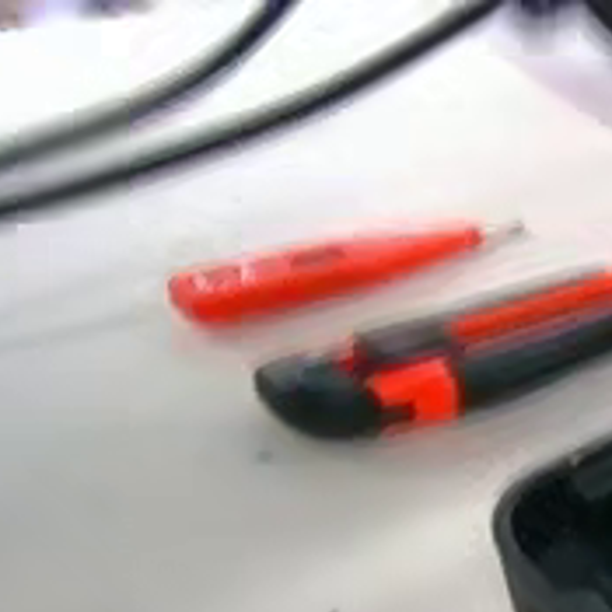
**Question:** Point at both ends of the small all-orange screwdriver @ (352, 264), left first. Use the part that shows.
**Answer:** (173, 305) and (519, 226)

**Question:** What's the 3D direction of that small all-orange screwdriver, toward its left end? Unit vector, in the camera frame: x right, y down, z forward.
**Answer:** x=-0.86, y=0.28, z=-0.42

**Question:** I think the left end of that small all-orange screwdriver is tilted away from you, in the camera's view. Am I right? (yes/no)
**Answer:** No

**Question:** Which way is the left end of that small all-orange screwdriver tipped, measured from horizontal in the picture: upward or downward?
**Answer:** Downward

